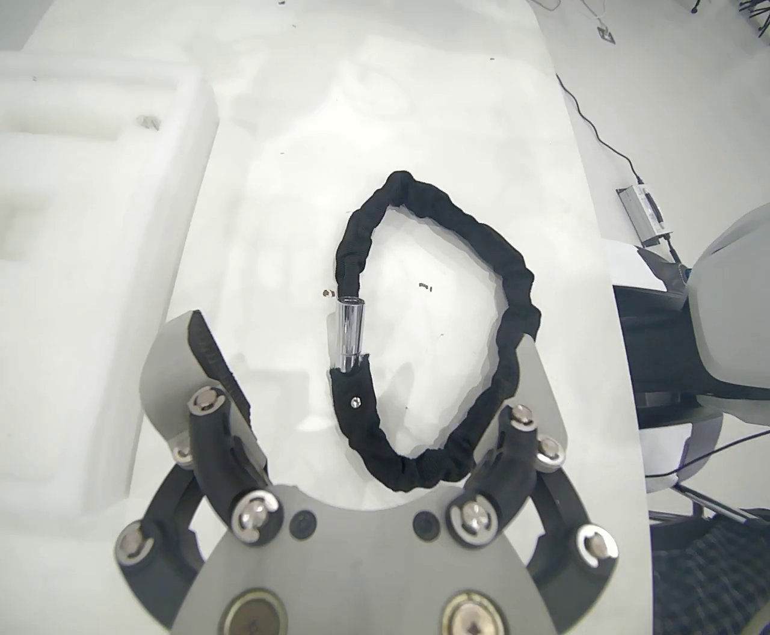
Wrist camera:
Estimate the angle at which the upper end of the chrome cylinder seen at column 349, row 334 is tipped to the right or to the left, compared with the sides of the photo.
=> 1 degree to the right
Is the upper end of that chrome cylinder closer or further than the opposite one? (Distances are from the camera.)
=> closer
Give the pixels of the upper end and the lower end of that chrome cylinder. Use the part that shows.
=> column 350, row 296 and column 348, row 372
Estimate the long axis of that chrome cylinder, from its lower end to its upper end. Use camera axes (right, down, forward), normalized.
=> (0.05, -0.98, -0.22)
